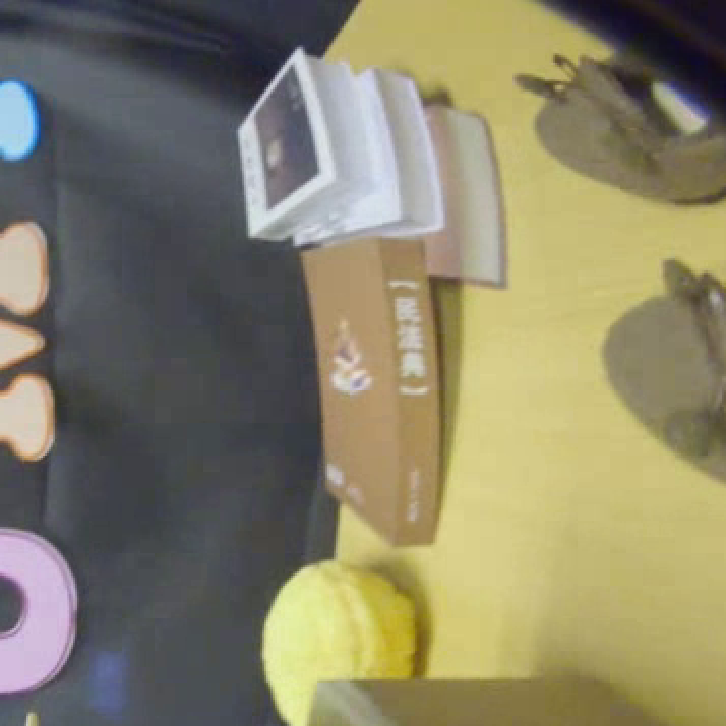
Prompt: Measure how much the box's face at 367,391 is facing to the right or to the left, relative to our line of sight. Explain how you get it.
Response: Normal (right, down, forward): [-0.93, 0.03, -0.37]
Result: 68° left

